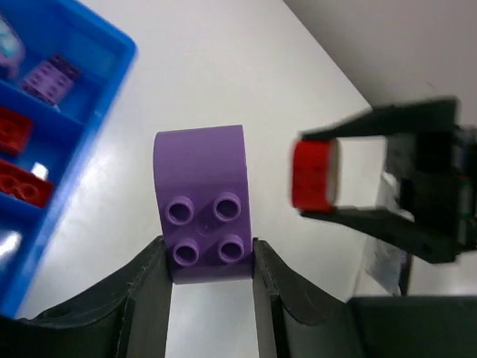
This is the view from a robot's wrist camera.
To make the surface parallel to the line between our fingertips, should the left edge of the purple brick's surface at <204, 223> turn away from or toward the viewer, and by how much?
turn it 1° away from the viewer
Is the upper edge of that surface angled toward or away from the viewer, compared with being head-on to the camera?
toward the viewer
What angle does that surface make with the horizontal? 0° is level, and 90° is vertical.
46°
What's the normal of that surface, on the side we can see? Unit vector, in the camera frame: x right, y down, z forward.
[0.05, 0.22, -0.98]
